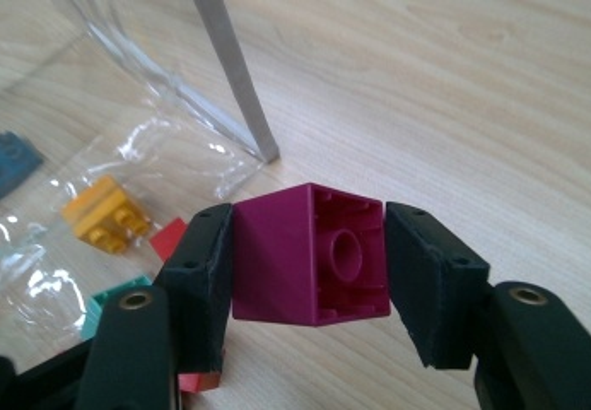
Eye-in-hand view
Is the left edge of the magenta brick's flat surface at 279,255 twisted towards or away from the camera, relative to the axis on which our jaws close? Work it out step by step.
Normal (right, down, forward): x=-0.58, y=-0.10, z=-0.81
Line between the fingertips: x=1.00, y=0.01, z=0.05
Result: Away from the camera.
